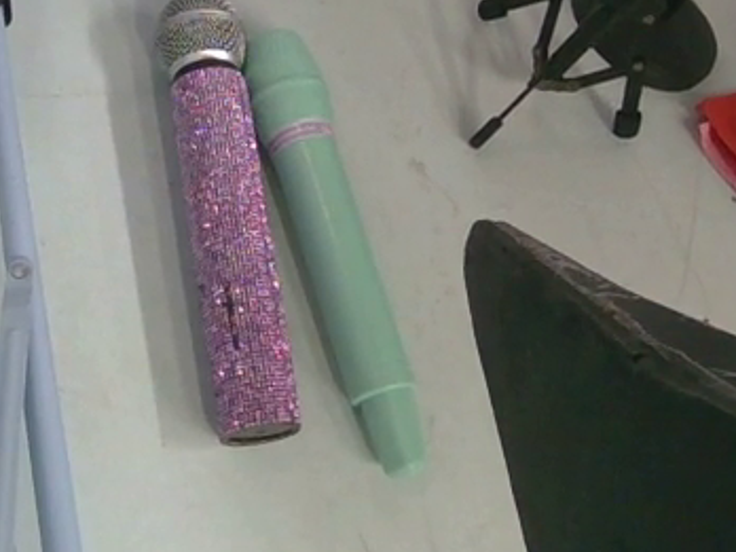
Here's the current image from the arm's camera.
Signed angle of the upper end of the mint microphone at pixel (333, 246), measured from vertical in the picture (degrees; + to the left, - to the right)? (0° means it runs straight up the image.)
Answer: 18
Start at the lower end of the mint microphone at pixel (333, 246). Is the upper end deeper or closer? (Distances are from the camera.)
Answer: deeper
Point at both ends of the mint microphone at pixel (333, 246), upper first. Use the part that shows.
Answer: (263, 34) and (408, 475)
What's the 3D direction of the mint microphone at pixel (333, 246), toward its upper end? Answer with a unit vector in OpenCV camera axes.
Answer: (-0.30, -0.92, 0.24)
